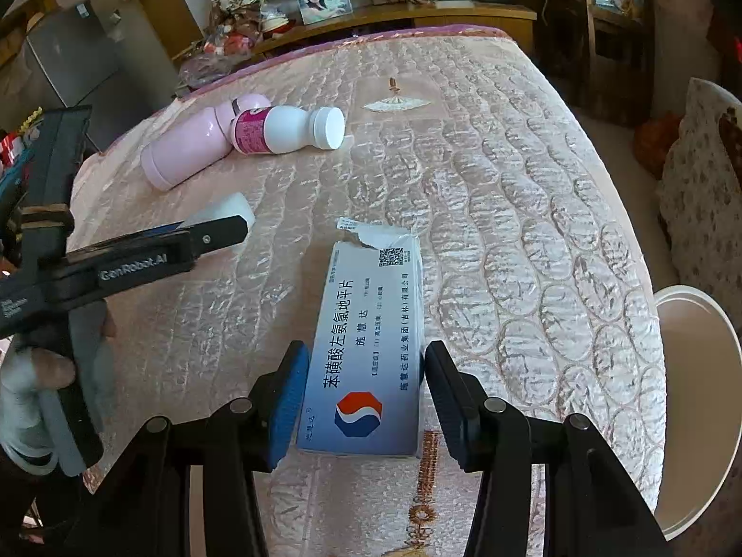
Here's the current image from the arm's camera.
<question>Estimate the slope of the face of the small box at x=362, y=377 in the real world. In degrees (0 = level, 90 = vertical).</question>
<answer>4 degrees</answer>
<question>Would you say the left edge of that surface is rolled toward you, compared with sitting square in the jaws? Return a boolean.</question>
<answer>false</answer>
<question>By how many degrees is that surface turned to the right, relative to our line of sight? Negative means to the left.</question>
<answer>-10</answer>
